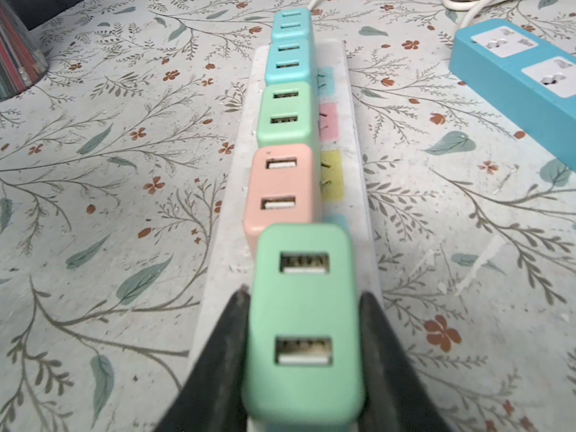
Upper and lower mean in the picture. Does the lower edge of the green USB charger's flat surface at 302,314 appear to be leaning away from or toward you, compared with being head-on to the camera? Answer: Toward.
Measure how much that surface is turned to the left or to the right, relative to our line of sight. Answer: 1° left.
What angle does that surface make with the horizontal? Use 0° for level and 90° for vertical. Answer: 9°.
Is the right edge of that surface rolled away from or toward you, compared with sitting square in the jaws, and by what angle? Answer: 1° toward.
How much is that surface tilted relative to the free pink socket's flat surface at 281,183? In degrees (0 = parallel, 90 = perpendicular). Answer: 8°.
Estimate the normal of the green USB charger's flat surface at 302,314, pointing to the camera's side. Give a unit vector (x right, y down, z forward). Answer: (-0.05, -0.48, -0.88)
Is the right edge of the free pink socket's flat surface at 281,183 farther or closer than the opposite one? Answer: Closer.
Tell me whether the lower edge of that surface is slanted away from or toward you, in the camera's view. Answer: Toward.
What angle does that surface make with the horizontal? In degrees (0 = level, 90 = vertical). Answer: 2°.
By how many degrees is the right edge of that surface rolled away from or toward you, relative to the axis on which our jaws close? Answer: 7° toward.
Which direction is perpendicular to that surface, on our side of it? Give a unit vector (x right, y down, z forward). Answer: (-0.16, -0.54, -0.83)
